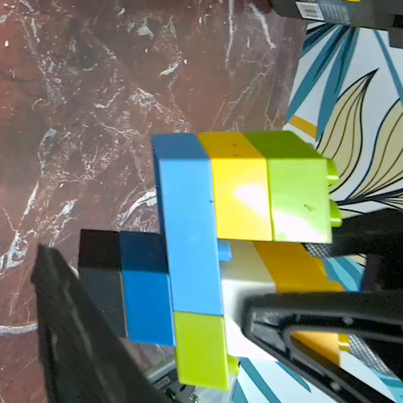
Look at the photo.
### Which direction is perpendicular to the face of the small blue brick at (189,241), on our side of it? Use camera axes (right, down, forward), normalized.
(0.19, 0.40, -0.90)

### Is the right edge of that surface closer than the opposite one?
No.

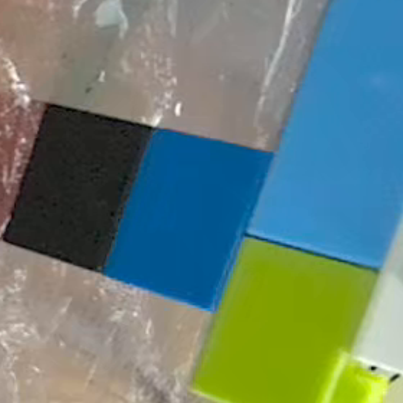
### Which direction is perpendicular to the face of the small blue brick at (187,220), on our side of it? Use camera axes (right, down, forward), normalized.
(-0.20, -0.07, -0.98)

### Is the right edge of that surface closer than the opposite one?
Yes.

